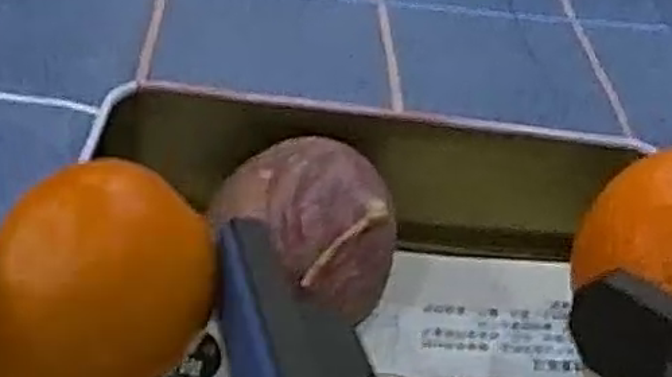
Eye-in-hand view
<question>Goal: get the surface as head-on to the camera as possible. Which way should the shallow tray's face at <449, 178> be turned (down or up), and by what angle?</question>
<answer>turn it up by 46 degrees</answer>
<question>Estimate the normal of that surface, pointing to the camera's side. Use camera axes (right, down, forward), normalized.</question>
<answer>x=-0.06, y=0.72, z=-0.69</answer>
